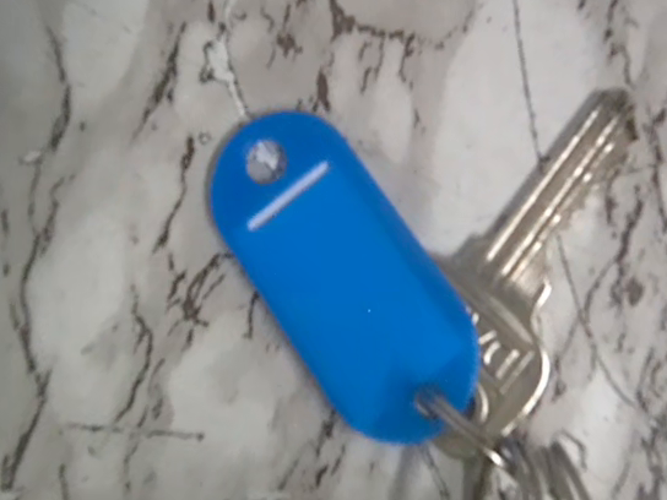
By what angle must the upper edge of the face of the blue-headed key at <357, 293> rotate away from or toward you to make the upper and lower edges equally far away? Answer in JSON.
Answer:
{"turn": "toward", "degrees": 1}
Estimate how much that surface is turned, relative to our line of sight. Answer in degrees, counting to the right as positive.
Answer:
-3
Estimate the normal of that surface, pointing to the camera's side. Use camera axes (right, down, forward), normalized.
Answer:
x=-0.08, y=-0.06, z=-0.99
